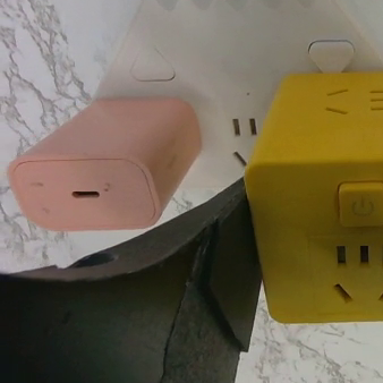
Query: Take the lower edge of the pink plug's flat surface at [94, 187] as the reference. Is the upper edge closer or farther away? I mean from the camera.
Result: closer
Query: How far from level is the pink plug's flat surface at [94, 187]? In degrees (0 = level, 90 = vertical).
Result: 11 deg
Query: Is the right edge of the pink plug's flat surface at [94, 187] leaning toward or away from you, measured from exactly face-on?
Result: toward me
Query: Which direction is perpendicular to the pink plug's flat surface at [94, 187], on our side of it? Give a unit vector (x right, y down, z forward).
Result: [-0.31, 0.55, -0.77]
